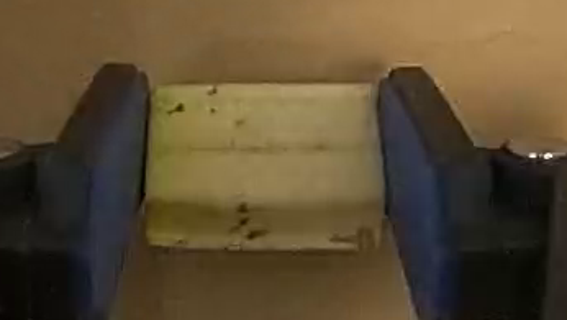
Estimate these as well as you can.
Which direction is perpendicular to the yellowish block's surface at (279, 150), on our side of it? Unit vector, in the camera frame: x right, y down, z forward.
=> [-0.06, -0.43, -0.90]
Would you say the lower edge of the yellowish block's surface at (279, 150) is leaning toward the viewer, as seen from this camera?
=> yes
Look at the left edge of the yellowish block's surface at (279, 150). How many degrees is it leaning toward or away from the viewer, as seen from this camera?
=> 4 degrees away
